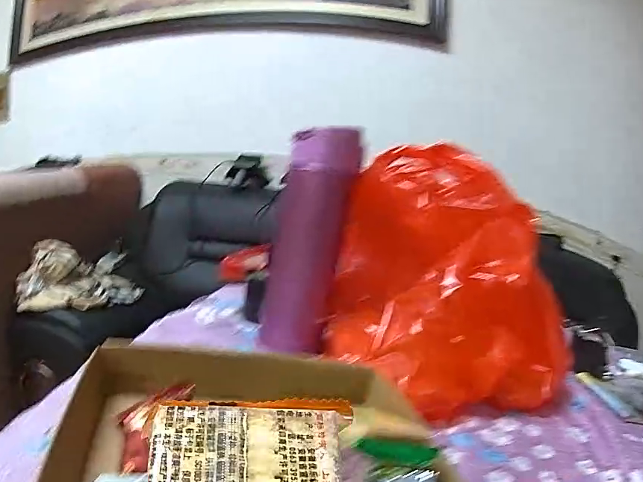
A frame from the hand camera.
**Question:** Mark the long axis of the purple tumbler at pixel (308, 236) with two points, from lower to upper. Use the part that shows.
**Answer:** (283, 353) and (331, 122)

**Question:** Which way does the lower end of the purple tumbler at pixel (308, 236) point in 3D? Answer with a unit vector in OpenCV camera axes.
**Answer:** (-0.21, 0.98, -0.02)

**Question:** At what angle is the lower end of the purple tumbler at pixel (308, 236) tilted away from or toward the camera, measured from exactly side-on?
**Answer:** Toward the camera by 1°.

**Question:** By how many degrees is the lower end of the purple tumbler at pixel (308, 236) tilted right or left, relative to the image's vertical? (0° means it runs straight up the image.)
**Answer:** Left by 12°.

